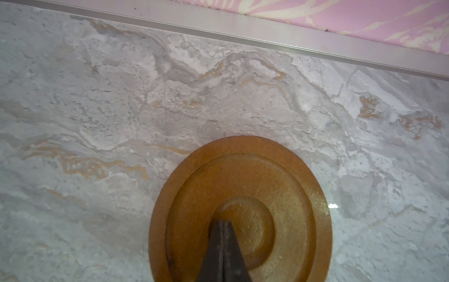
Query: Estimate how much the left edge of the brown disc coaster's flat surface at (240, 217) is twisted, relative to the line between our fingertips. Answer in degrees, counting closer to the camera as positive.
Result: 3
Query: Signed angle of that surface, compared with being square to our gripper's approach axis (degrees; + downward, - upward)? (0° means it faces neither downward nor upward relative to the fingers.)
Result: -31
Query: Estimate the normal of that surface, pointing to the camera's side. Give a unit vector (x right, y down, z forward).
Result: (0.05, -0.05, -1.00)
